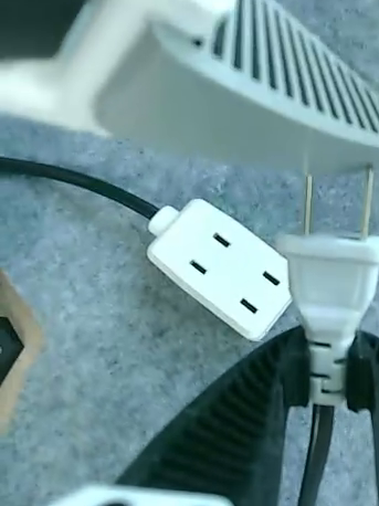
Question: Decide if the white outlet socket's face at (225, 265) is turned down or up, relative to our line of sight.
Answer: up

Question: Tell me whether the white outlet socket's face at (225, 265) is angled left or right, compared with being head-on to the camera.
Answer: left

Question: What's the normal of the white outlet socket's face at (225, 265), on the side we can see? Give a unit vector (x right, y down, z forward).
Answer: (-0.20, -0.25, -0.95)

